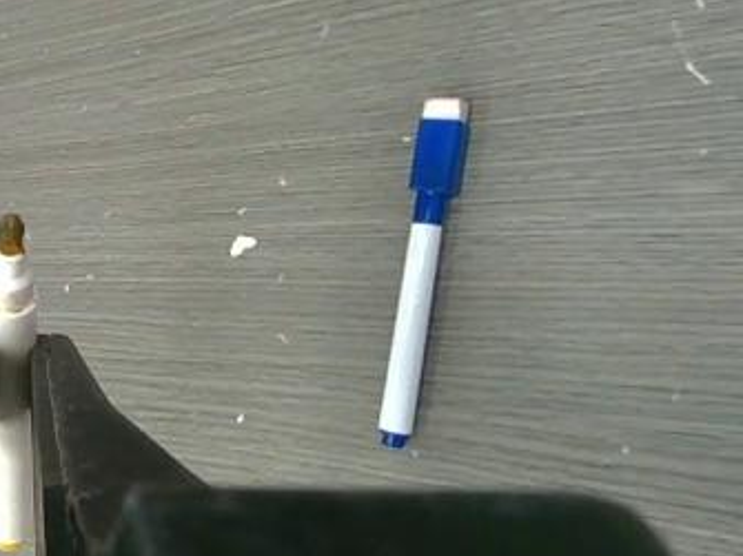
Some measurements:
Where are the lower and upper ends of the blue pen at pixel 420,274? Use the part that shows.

392,447 and 448,97

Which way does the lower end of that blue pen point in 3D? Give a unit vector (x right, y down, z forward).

[-0.15, 0.99, 0.02]

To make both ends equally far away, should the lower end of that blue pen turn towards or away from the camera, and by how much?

0 deg.

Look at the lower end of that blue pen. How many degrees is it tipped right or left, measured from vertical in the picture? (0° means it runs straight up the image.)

Left by 9 deg.

